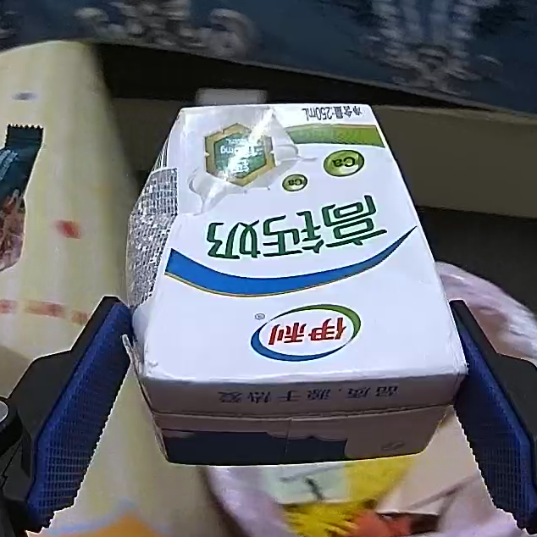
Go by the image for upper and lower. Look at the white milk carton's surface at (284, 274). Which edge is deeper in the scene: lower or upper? Upper
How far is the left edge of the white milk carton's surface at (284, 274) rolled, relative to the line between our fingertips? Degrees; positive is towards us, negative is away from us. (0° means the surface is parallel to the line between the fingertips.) -1
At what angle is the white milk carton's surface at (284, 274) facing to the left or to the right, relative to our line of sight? Left by 1 deg
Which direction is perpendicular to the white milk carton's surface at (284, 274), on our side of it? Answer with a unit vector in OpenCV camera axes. [-0.03, -0.70, -0.72]
